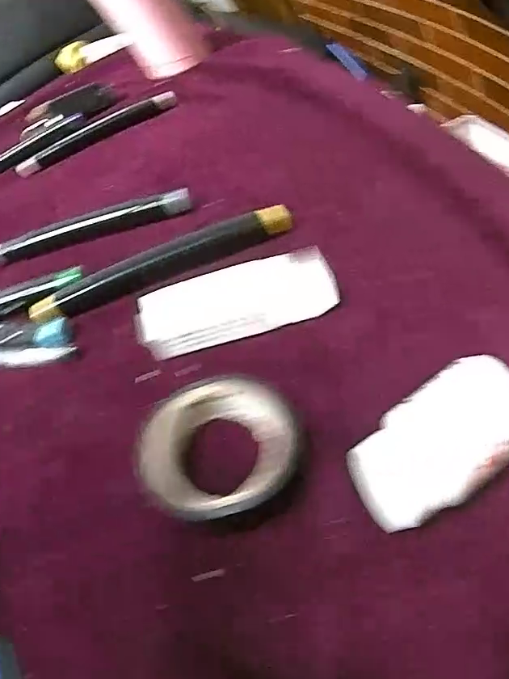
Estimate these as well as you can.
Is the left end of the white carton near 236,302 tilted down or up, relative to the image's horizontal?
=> down
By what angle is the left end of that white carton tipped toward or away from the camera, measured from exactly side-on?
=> 1° toward the camera
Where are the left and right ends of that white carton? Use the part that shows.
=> 137,336 and 334,274
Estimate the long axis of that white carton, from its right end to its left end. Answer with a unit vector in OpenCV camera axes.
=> x=-0.95, y=0.31, z=-0.02
